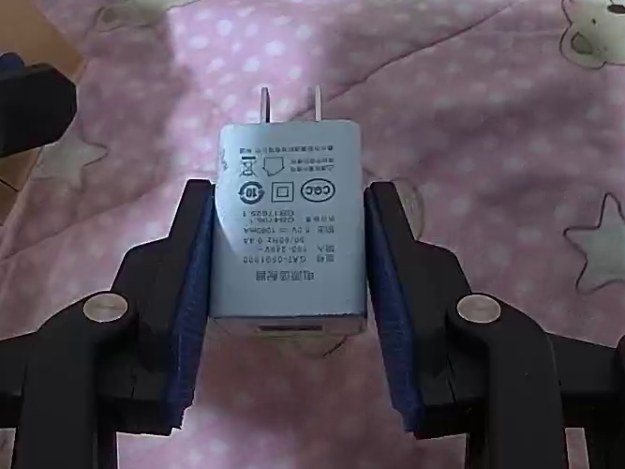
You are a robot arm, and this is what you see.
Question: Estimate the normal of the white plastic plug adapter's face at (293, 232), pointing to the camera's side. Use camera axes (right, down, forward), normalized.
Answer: x=-0.08, y=-0.29, z=-0.95

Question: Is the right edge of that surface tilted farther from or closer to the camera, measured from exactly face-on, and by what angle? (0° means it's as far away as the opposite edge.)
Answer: closer to the camera by 6°

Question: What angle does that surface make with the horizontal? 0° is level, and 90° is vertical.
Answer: 8°

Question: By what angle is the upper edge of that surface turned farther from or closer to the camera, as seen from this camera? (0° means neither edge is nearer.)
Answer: farther from the camera by 17°

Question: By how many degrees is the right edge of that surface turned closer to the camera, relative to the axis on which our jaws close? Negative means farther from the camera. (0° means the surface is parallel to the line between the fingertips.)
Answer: 7

